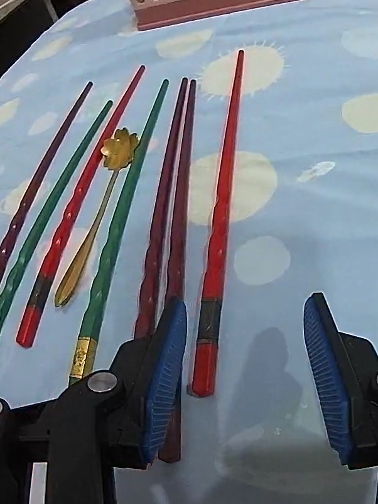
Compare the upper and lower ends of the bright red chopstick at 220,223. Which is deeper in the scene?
the upper end
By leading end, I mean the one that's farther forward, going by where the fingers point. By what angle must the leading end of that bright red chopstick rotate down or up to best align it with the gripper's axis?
turn it down by 37 degrees
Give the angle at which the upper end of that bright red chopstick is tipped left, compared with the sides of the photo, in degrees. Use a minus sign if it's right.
-6
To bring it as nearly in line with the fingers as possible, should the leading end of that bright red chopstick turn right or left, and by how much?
turn it left by 4 degrees
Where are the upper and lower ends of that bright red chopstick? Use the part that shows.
241,49 and 202,396
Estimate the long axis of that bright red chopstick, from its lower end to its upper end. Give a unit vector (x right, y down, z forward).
[0.14, -0.84, 0.52]
